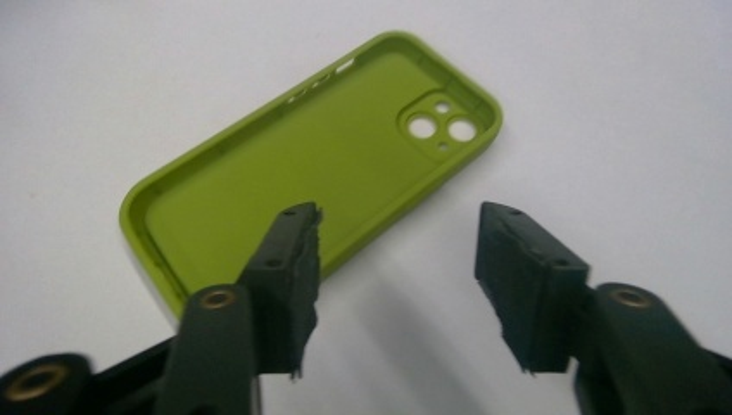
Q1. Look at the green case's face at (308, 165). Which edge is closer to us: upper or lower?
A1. The lower edge.

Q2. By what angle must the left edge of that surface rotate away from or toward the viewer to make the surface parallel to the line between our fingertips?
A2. 0 degrees.

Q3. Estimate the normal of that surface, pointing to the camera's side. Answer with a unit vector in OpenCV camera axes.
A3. [0.00, -0.41, -0.91]

